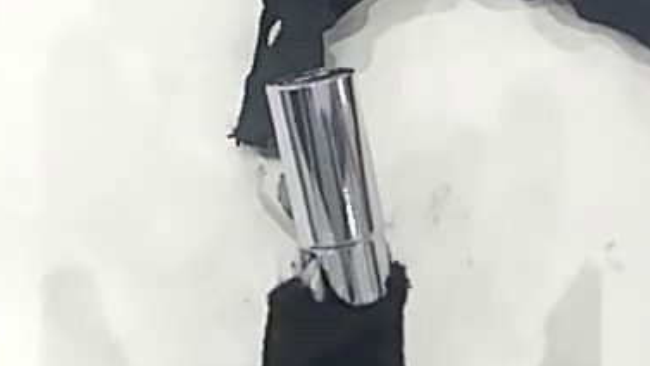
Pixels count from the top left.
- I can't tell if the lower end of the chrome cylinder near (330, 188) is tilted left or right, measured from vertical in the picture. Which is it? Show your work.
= Ends: lower (353, 306); upper (308, 73)
Result: Right
